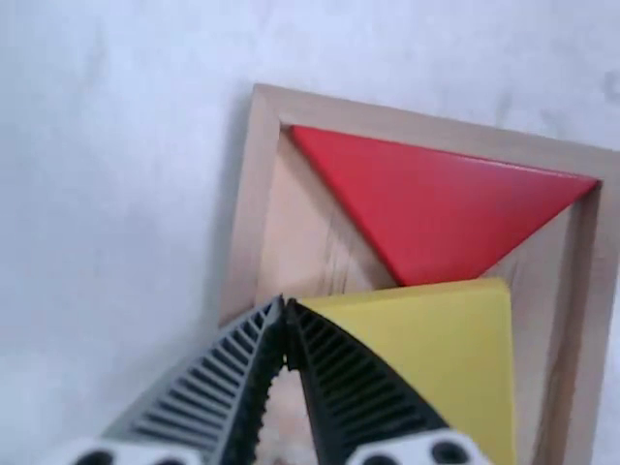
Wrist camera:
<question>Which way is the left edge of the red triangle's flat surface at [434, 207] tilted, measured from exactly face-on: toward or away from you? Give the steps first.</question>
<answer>Normal (right, down, forward): x=0.11, y=0.03, z=-0.99
Result: toward</answer>
